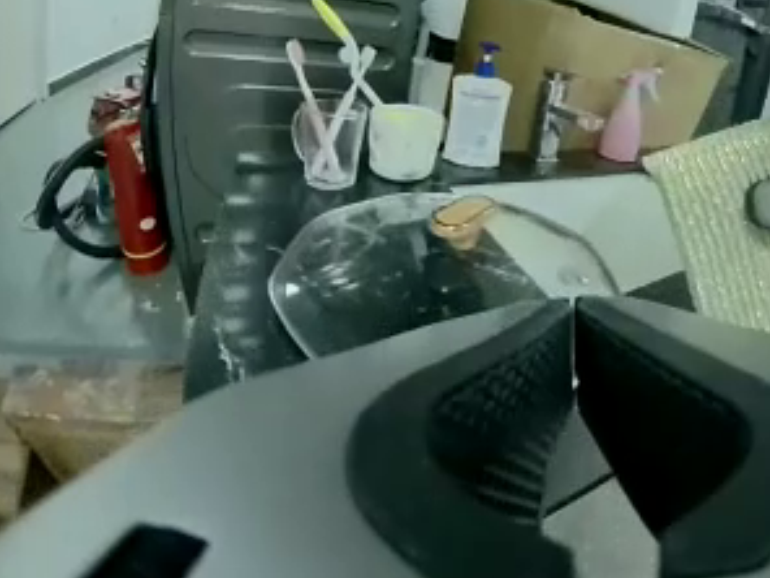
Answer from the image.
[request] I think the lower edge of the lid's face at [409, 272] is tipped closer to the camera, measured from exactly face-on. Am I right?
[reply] Yes.
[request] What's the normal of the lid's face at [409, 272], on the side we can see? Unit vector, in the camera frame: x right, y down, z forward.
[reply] [0.03, -0.78, -0.62]
